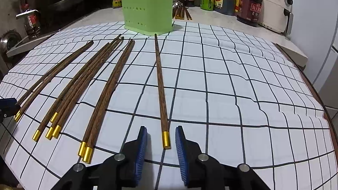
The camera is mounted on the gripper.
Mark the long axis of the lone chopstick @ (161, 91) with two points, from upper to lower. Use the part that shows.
(155, 34) and (167, 149)
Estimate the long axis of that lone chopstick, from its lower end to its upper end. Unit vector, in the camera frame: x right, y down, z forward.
[-0.11, -0.70, 0.70]
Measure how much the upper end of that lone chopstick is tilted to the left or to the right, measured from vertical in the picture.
left by 6 degrees
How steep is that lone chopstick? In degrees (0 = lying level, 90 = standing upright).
1 degree
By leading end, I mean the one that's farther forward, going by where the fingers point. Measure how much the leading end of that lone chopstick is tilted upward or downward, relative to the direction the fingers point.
up by 31 degrees
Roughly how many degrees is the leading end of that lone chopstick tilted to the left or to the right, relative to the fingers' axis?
left by 4 degrees
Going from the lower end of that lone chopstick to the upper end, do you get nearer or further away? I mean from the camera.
further away
